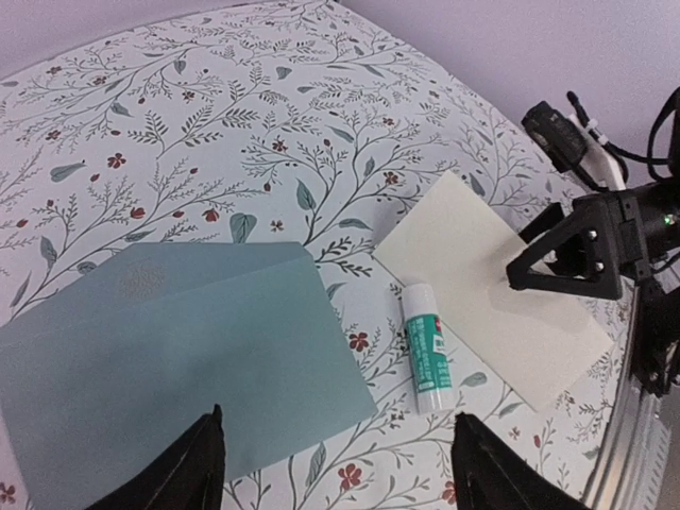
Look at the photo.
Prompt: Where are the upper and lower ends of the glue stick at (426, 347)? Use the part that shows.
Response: (413, 284) and (439, 411)

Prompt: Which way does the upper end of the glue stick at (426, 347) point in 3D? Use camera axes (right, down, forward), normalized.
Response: [-0.12, -0.85, 0.52]

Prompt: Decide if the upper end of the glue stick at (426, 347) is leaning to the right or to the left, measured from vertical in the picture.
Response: left

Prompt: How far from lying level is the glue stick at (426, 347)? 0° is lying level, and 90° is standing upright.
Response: 1 degree

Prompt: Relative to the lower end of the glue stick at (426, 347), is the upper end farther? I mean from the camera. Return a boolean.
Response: true

